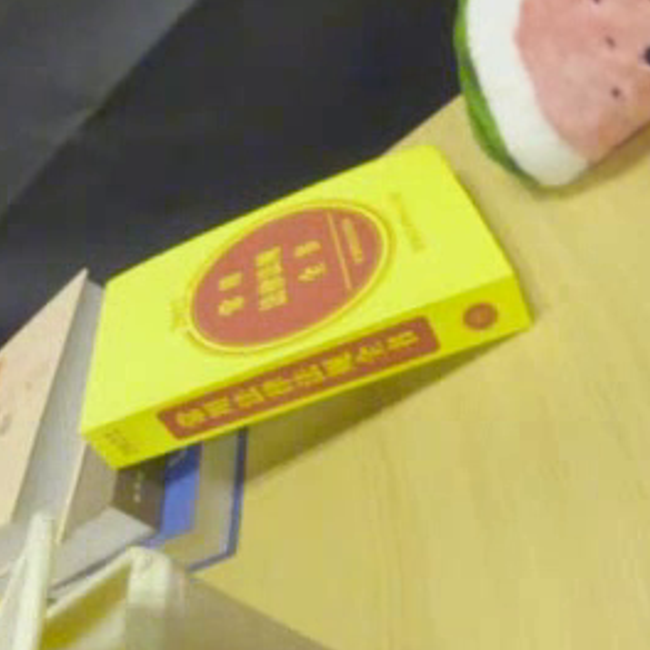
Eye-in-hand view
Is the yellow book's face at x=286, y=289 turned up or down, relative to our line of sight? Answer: Up
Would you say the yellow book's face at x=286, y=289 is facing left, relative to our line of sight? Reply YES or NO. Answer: YES
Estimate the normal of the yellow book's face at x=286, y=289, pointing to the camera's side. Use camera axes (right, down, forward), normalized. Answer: (-0.41, -0.69, -0.60)
